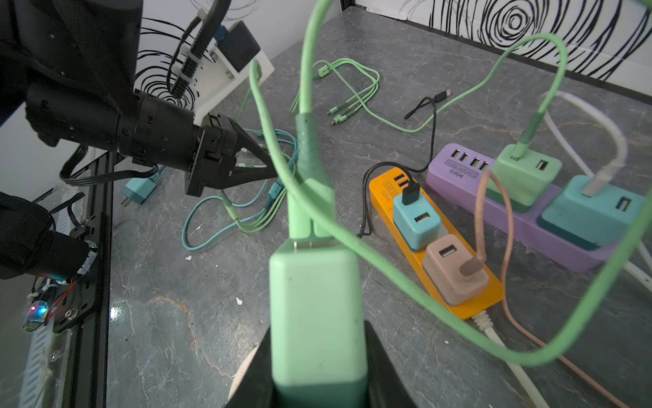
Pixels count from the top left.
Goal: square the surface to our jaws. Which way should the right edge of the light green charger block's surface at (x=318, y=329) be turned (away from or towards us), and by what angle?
0°

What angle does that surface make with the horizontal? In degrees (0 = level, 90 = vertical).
33°

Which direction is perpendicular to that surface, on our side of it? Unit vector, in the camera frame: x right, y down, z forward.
(0.04, -0.04, -1.00)

